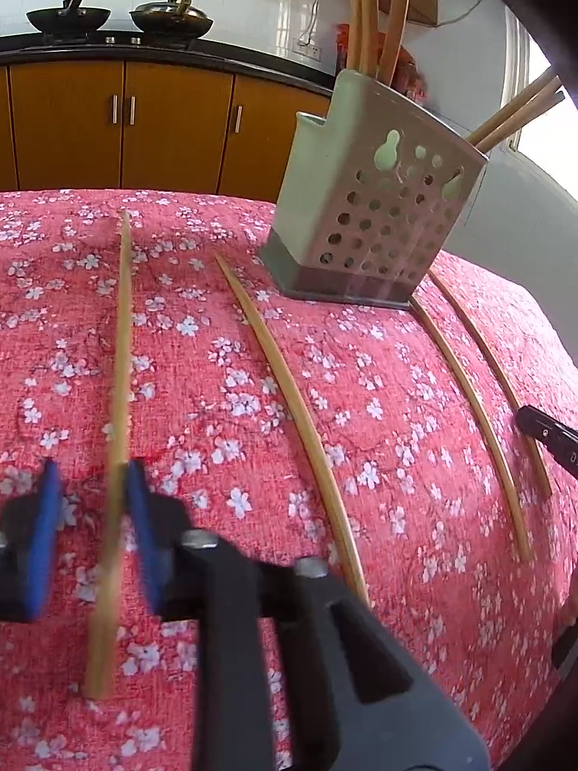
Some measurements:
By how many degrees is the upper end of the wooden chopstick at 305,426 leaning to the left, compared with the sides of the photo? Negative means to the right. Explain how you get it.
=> Ends: upper 217,254; lower 361,608
Result: 22
